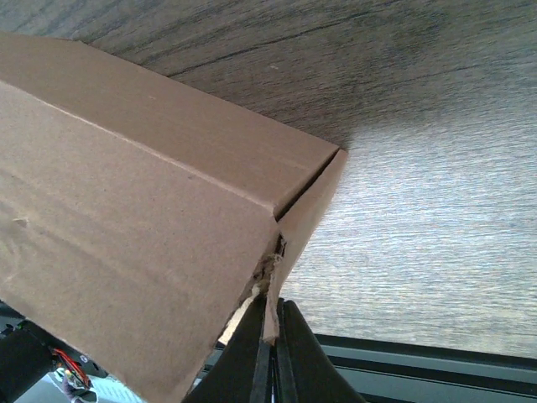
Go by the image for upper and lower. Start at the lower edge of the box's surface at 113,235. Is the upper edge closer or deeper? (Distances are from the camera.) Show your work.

Normal (right, down, forward): x=-0.13, y=-0.23, z=-0.96
Result: Deeper

